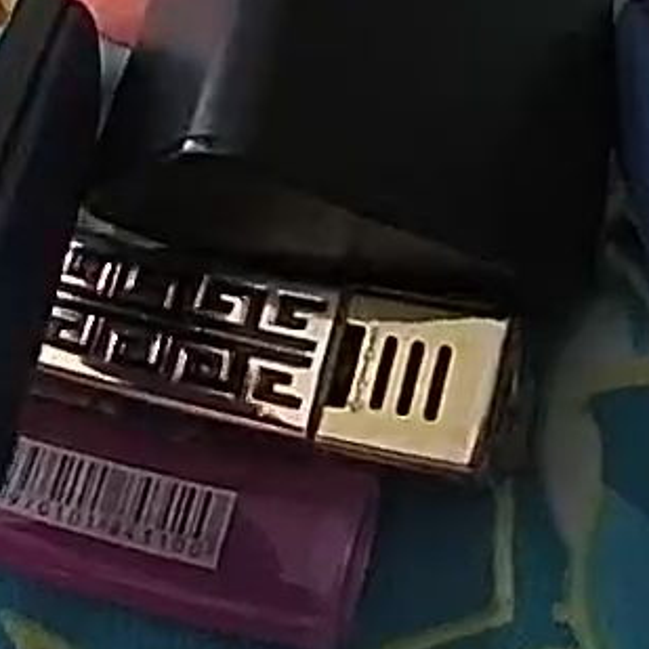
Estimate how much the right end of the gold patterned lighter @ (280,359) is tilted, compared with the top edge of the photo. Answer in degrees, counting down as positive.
14

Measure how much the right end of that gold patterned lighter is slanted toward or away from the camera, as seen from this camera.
15° toward

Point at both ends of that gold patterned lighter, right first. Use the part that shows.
(511,410) and (53,294)

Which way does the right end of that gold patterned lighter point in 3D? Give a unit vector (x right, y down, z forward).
[0.95, 0.23, -0.23]

